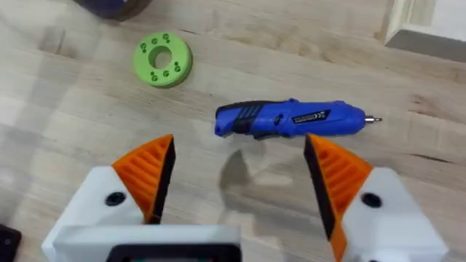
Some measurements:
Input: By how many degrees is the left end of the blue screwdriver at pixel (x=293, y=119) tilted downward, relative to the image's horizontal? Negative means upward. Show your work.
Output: Ends: left (x=214, y=119); right (x=381, y=118)
Result: 0
